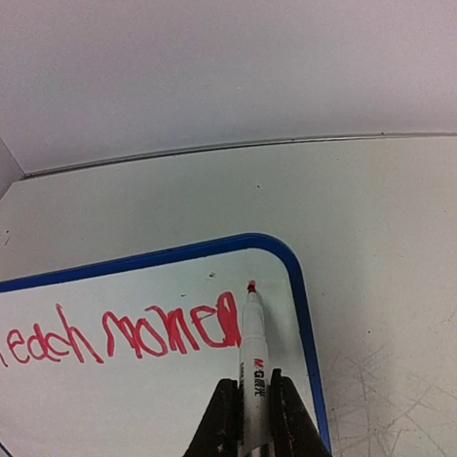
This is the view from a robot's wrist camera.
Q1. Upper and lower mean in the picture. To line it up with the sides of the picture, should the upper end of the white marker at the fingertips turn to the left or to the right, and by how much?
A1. Turn it 1 degree to the right.

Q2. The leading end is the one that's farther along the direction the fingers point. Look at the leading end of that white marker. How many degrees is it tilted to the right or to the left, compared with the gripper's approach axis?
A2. 1 degree to the left.

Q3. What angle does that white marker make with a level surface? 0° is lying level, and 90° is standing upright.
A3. 31 degrees.

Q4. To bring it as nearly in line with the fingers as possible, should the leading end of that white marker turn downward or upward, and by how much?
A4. Turn it 11 degrees upward.

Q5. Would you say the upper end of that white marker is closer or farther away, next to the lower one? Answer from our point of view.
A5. Farther away.

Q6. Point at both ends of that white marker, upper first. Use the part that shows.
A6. (252, 281) and (256, 456)

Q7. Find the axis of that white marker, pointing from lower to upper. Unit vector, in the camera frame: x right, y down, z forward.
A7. [0.06, -0.28, 0.96]

